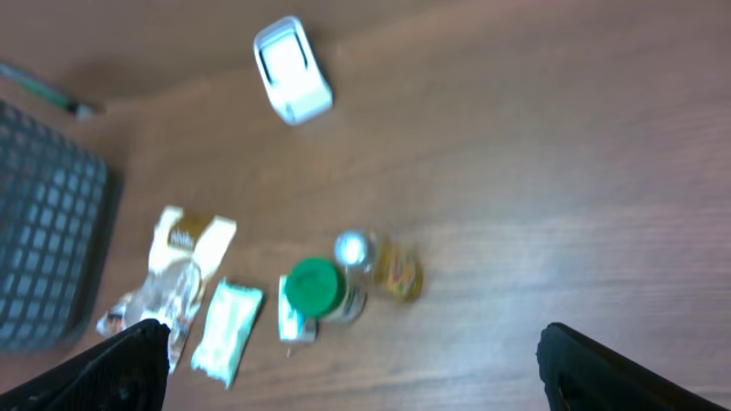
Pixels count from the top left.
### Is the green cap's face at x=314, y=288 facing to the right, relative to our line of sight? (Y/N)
N

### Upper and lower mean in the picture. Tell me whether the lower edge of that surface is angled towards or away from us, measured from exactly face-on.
towards us

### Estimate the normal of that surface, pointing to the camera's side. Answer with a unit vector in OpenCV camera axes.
(-0.37, -0.34, -0.86)

